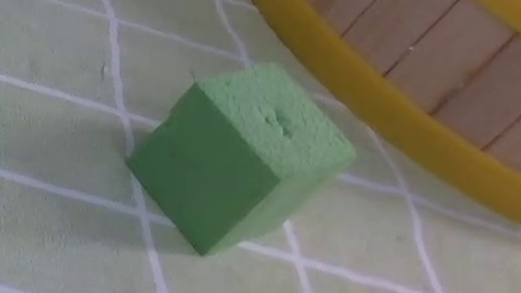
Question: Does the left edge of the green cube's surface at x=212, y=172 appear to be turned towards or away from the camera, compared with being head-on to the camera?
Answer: Away.

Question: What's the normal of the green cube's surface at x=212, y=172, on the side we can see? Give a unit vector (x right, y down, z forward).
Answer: x=-0.56, y=0.18, z=-0.81

